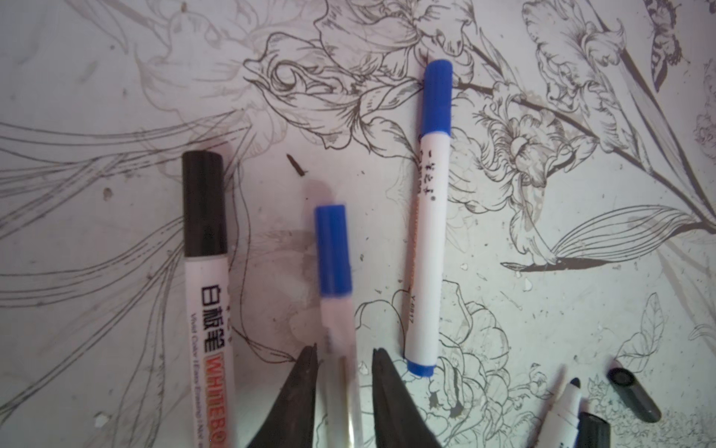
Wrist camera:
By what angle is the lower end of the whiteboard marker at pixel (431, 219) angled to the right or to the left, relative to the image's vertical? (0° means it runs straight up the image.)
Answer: left by 3 deg
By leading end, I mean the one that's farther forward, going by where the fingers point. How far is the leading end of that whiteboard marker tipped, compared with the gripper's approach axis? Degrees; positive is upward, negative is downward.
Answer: 59
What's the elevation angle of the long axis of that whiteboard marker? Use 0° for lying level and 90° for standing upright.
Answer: 0 deg
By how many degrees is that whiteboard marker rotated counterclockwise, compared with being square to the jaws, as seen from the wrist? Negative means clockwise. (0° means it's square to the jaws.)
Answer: -6
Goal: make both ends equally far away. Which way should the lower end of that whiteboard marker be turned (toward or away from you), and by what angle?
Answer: turn it away from me by 7 deg
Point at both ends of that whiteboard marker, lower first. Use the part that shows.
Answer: (422, 376) and (439, 60)
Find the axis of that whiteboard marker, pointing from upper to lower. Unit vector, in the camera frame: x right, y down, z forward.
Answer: x=-0.08, y=0.99, z=-0.06
